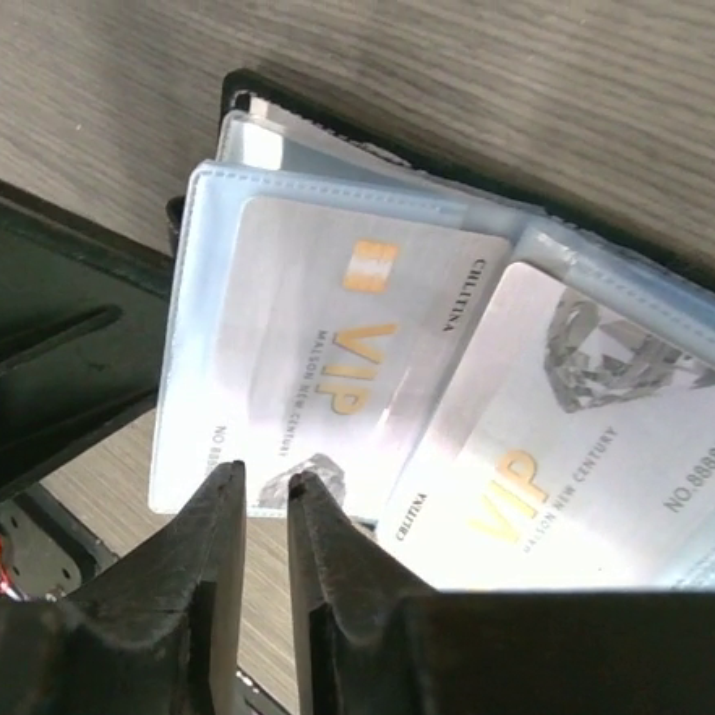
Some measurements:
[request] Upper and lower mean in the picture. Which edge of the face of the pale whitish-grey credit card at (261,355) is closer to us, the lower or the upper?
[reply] upper
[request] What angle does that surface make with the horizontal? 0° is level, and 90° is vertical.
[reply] 36 deg
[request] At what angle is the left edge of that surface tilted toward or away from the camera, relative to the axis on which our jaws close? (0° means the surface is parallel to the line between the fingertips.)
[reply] 3 deg away
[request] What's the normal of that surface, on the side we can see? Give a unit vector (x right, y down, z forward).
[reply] (0.06, 0.39, -0.92)
